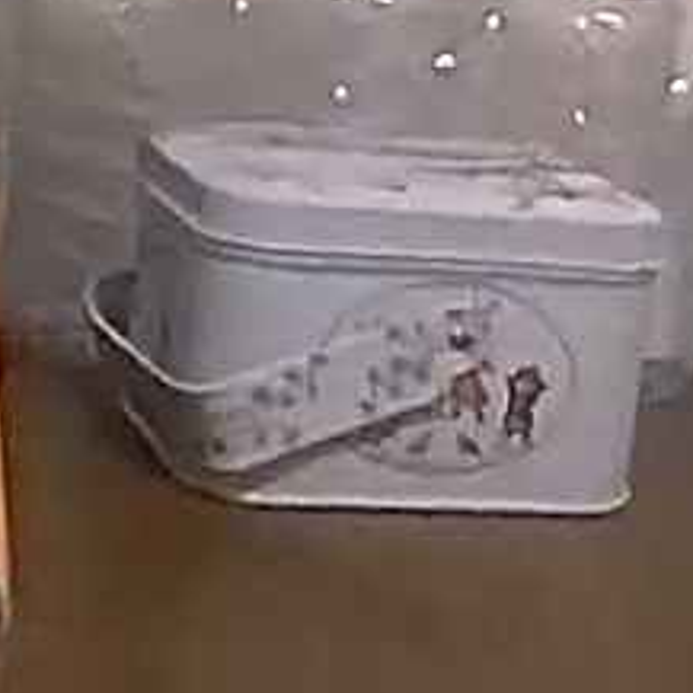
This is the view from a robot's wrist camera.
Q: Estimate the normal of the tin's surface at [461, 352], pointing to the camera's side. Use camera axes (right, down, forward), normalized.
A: [0.38, 0.21, -0.90]
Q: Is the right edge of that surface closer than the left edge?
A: no
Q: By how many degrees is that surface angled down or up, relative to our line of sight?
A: 13° down
